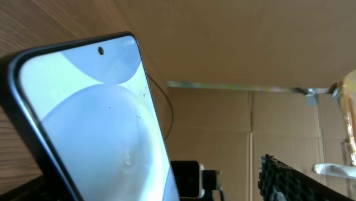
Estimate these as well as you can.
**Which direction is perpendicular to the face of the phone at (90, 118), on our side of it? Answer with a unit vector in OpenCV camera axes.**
[0.94, -0.06, -0.32]

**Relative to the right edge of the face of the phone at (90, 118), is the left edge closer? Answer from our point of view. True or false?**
True.

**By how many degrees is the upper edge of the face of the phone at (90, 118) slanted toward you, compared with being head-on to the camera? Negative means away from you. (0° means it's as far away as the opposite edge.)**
-1

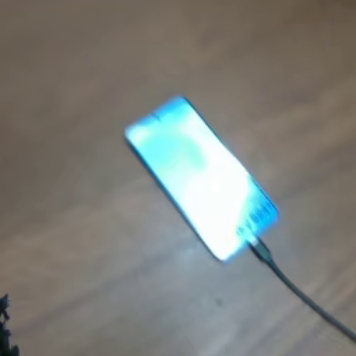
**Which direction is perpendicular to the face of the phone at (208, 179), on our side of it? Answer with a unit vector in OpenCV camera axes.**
[0.00, -0.32, -0.95]

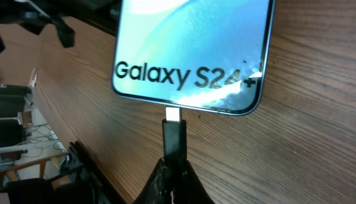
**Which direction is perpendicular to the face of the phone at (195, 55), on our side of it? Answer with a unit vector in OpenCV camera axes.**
[-0.36, 0.02, -0.93]

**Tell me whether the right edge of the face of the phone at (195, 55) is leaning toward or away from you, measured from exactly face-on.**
Toward.

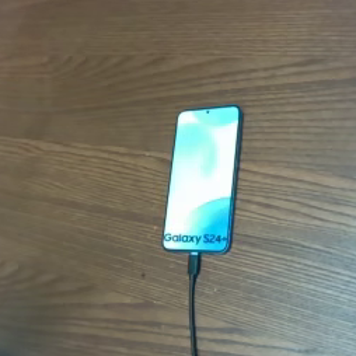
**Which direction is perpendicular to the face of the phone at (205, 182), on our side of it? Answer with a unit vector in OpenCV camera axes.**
[-0.45, -0.31, -0.84]

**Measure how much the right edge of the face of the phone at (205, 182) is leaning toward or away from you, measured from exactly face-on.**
Toward by 25°.

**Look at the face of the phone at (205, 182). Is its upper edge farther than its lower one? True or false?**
True.

